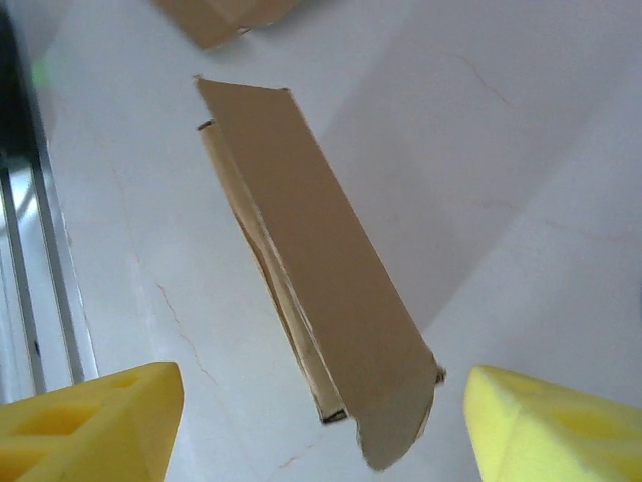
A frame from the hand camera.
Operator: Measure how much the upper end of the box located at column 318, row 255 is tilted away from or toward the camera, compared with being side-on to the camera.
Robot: Away by 19°.
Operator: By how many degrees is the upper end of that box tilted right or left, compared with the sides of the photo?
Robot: Left by 27°.
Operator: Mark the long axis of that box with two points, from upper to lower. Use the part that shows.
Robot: column 221, row 64 and column 418, row 452
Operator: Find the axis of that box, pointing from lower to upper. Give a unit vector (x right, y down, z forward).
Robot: [-0.44, -0.85, 0.28]
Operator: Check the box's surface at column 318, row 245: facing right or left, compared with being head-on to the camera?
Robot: Right.
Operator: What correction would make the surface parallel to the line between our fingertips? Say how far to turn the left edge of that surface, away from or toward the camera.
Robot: Turn it away from the camera by 30°.
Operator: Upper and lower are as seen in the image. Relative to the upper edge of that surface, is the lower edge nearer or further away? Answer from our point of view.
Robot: Nearer.
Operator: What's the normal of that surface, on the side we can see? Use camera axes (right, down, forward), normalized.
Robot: [0.51, -0.50, -0.70]
